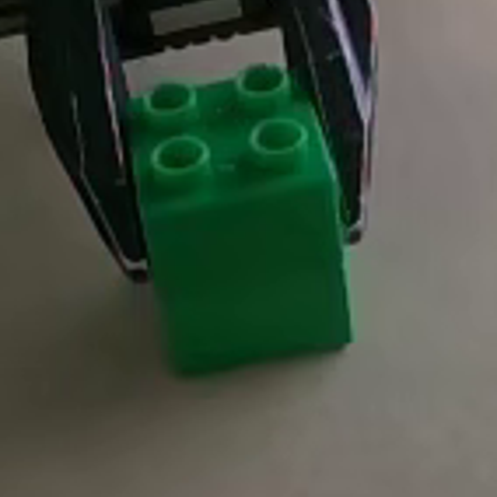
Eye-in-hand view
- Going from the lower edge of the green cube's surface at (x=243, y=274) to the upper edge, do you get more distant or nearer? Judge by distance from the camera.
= nearer
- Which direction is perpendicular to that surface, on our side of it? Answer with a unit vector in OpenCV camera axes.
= [0.14, 0.61, -0.78]
